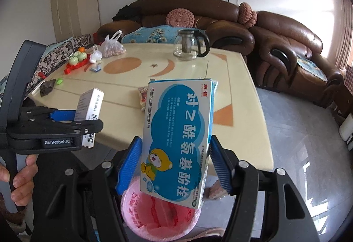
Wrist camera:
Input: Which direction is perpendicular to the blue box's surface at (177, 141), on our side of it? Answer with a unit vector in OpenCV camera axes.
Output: [-0.39, -0.08, -0.92]
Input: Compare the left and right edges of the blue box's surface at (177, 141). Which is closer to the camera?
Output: right
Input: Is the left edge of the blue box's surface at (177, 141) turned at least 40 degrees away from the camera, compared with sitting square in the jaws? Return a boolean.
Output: false
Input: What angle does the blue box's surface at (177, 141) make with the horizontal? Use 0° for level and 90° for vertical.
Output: 42 degrees
